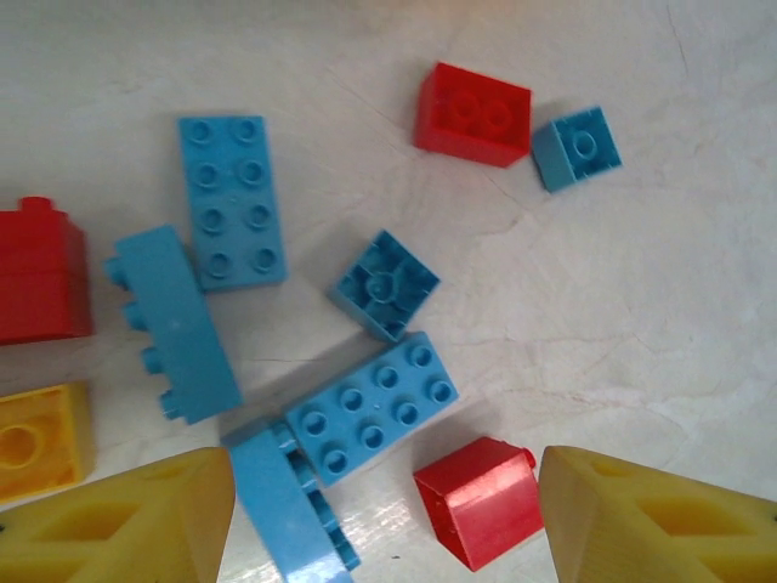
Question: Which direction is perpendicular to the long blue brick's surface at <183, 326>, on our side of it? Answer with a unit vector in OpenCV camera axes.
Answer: (0.32, -0.11, -0.94)

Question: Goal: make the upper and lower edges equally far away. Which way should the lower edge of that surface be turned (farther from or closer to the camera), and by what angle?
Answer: turn it 2 deg farther from the camera

